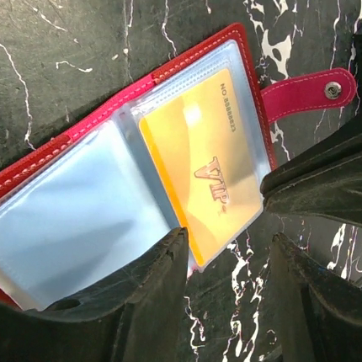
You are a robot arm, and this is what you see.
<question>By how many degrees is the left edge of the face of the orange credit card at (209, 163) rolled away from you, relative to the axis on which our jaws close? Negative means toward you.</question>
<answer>-47</answer>
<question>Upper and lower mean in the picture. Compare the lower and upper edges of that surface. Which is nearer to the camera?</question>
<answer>Upper.</answer>
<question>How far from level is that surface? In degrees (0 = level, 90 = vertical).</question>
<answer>2 degrees.</answer>
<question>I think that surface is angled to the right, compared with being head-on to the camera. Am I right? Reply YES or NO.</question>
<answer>YES</answer>
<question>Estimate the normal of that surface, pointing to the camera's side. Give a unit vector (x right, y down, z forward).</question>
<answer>[0.64, 0.23, -0.73]</answer>
